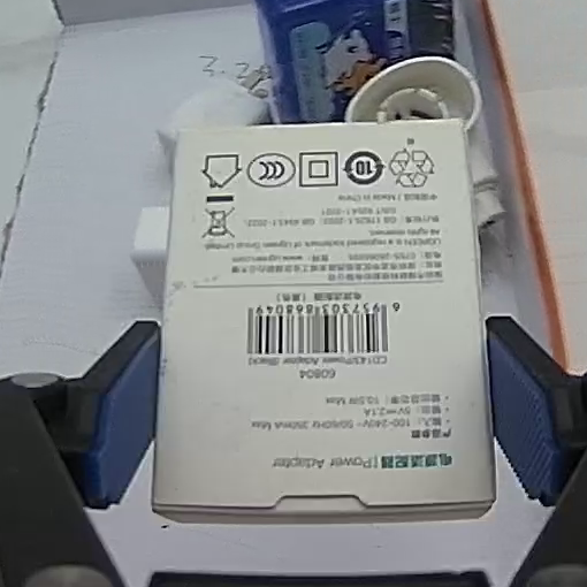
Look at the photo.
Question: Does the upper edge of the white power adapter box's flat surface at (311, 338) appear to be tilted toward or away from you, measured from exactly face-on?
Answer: away

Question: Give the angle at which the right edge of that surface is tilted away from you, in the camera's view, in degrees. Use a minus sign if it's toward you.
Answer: -4

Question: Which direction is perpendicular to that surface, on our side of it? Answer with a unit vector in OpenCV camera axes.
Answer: [-0.08, -0.35, -0.93]

